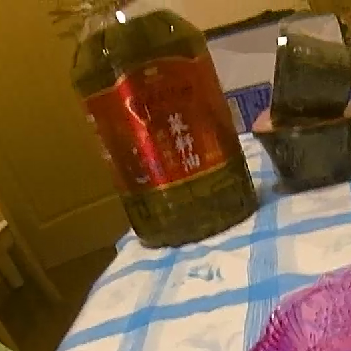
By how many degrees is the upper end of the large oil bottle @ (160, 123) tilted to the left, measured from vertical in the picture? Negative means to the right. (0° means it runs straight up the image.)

19

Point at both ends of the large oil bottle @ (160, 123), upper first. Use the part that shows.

(118, 9) and (200, 240)

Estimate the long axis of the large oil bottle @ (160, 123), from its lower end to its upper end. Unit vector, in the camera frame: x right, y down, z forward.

x=-0.32, y=-0.93, z=-0.16

